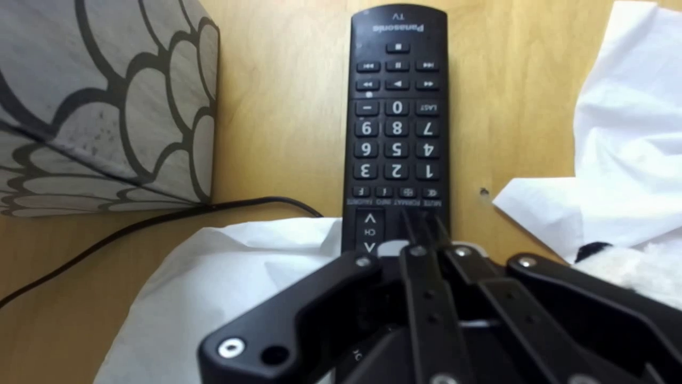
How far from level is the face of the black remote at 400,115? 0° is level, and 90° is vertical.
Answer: 2 deg.
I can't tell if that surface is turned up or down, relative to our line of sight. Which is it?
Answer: Up.
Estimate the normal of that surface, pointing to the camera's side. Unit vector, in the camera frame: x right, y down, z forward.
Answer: x=-0.09, y=-0.21, z=-0.97
